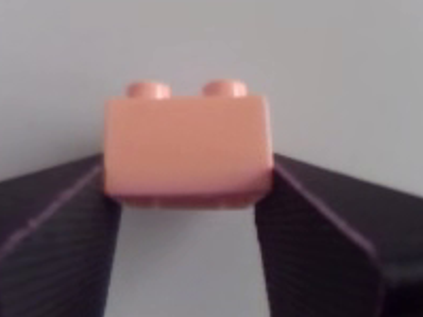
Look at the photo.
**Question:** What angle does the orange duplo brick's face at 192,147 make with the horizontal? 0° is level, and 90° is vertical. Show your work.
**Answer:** Normal (right, down, forward): (0.01, -0.11, -0.99)
Up: (0.00, 0.02, -1.00)
Result: 7 degrees

